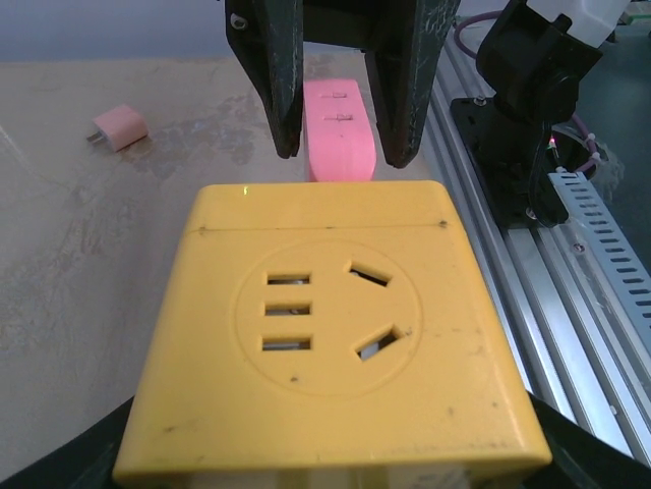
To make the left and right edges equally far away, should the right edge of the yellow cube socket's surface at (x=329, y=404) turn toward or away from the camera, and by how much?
0 degrees.
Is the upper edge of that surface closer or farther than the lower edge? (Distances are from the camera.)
Farther.
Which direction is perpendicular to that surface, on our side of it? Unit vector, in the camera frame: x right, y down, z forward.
(-0.01, -0.68, -0.73)
